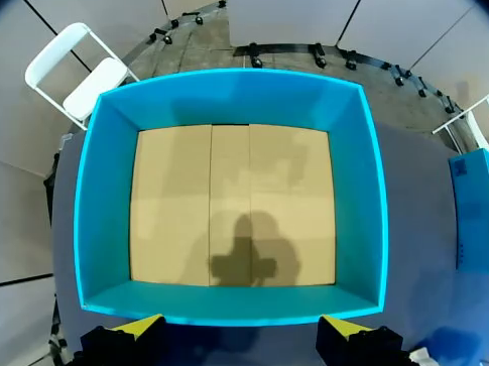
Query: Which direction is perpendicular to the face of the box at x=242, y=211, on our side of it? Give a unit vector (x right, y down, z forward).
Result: x=0.01, y=-0.25, z=-0.97
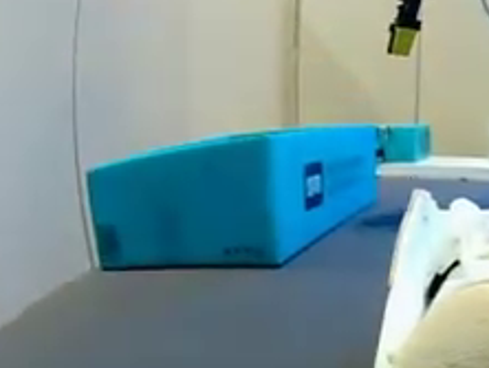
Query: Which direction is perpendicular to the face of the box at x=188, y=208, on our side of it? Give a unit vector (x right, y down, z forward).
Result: x=-0.52, y=0.19, z=-0.83
